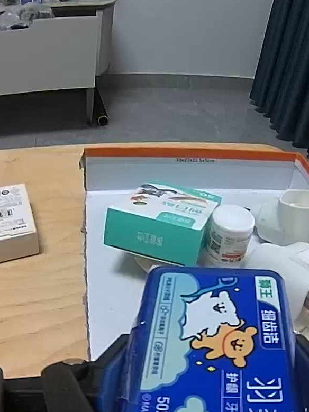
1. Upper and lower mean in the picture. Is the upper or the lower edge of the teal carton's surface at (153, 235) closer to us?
The upper edge
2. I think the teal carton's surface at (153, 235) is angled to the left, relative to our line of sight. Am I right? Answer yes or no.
Yes
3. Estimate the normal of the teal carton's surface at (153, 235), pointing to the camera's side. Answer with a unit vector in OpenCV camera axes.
(-0.28, 0.22, -0.94)
